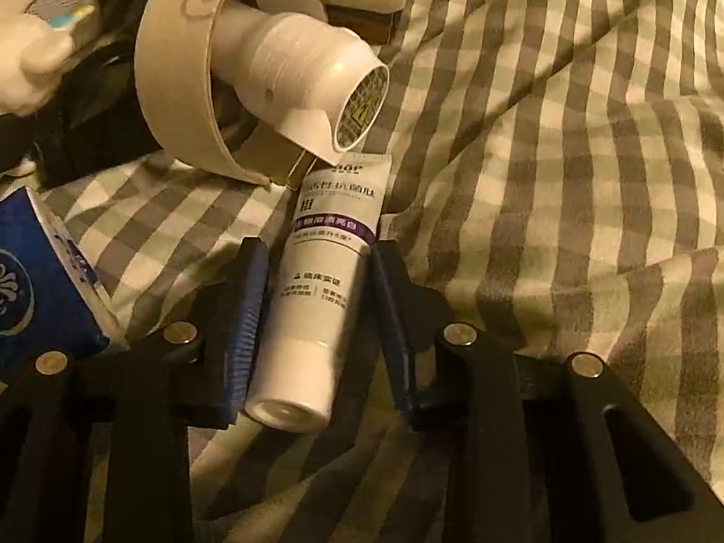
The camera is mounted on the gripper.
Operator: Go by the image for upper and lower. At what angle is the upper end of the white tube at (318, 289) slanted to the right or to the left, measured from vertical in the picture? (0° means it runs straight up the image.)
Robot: 14° right
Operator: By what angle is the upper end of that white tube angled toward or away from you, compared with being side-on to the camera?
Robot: 33° away
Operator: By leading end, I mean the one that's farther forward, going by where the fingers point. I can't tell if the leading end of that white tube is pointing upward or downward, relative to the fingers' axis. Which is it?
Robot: up
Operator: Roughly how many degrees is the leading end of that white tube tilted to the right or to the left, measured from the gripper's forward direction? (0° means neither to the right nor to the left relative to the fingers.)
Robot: 13° right
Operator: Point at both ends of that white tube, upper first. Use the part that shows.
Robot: (351, 146) and (282, 430)
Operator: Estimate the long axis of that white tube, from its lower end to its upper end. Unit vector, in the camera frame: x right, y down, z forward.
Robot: [0.14, -0.83, 0.53]
